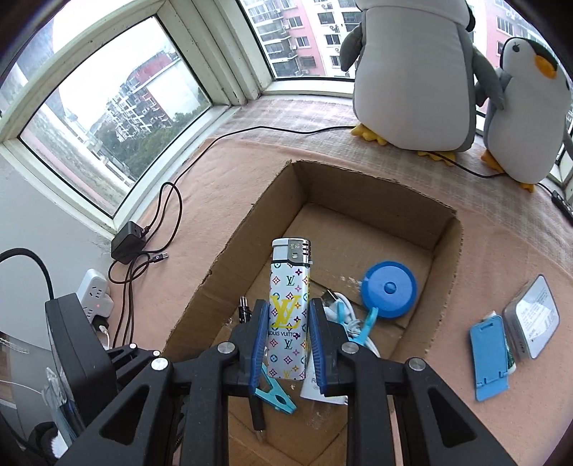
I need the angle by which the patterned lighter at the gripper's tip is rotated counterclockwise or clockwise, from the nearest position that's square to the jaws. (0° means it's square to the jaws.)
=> 3 degrees clockwise
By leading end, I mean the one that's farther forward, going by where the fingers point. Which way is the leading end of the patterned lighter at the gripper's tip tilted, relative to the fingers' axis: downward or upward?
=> upward
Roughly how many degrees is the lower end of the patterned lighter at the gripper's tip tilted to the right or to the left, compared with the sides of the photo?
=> 3 degrees to the left
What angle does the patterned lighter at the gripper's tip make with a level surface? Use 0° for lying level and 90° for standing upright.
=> 12 degrees
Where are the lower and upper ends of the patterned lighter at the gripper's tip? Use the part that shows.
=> (x=285, y=379) and (x=292, y=238)
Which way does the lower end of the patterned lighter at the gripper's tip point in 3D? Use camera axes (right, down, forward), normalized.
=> [-0.05, 0.96, -0.28]
